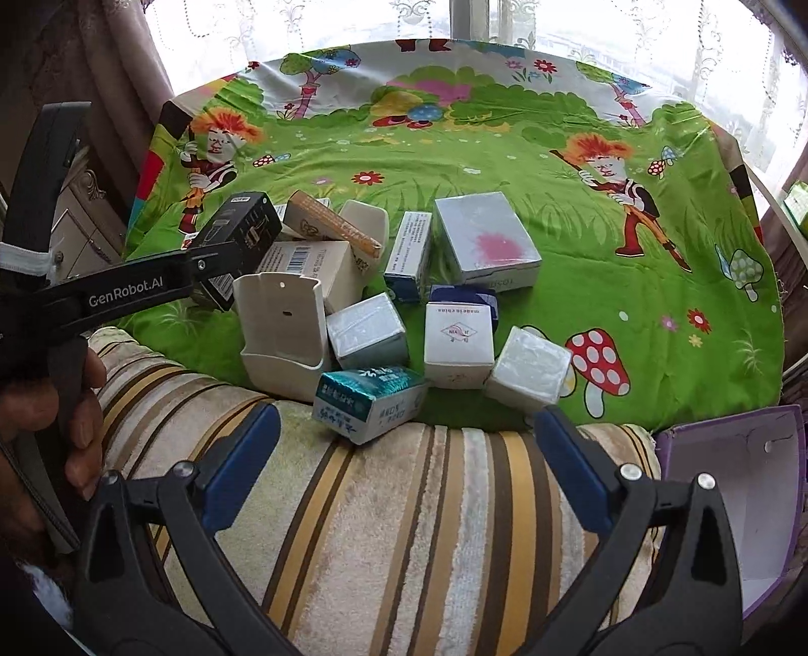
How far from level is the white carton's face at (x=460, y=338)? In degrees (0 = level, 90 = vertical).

2°.

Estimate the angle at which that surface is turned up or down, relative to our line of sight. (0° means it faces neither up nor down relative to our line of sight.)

Up by 27°.

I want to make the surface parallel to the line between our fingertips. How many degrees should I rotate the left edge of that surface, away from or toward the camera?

Turn it toward the camera by 2°.

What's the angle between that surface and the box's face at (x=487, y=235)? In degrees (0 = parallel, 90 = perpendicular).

2°.

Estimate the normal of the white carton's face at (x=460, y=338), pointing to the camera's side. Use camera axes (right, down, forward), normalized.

(-0.05, -0.48, -0.88)

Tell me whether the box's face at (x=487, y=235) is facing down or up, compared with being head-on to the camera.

Up.

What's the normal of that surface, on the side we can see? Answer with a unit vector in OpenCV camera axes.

(-0.07, -0.49, -0.87)

